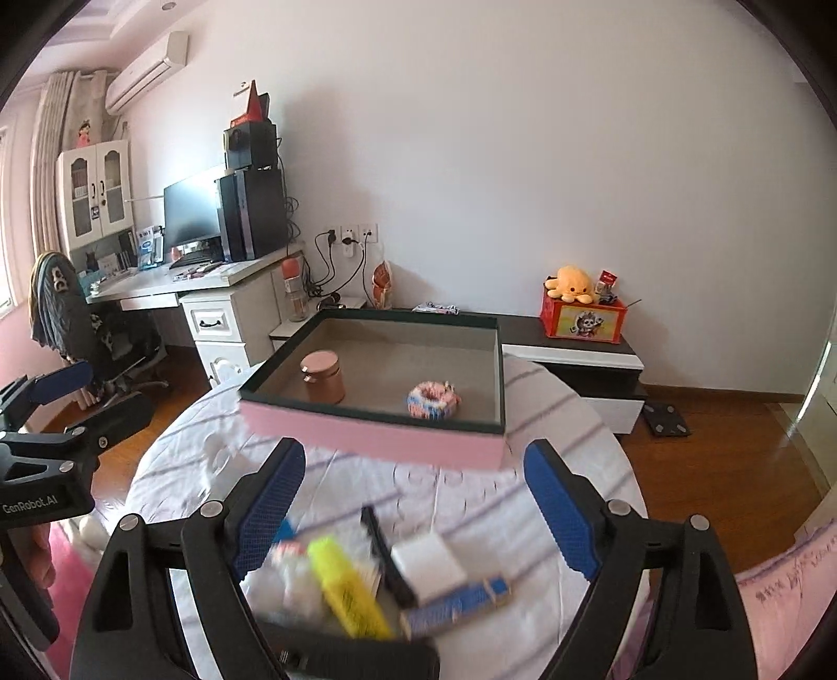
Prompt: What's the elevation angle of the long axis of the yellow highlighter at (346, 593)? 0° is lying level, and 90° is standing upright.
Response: 37 deg

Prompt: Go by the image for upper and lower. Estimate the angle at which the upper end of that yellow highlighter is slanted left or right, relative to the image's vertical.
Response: left by 29 deg

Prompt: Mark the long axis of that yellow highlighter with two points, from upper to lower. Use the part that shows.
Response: (318, 539) and (377, 645)

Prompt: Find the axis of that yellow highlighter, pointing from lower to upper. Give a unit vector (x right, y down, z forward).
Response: [-0.42, -0.84, 0.34]

